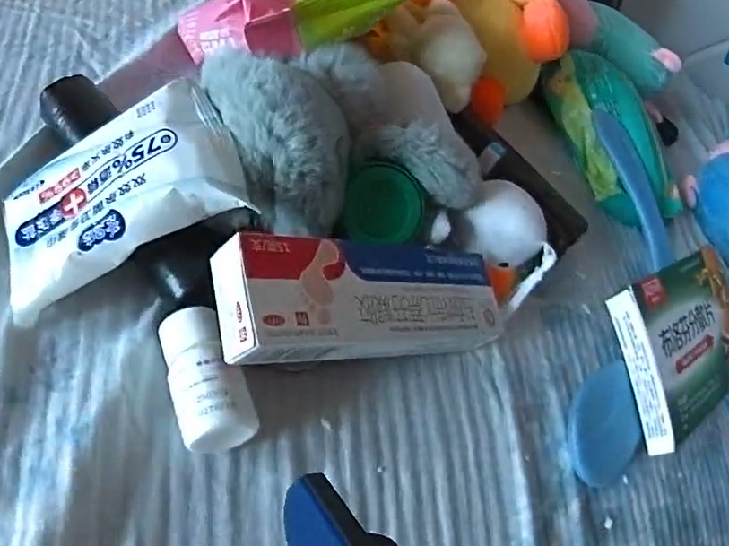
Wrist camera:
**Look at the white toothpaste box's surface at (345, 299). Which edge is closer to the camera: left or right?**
left

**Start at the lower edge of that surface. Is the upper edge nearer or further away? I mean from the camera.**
further away

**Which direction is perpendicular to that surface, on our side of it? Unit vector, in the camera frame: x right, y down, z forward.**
[0.57, -0.42, -0.71]

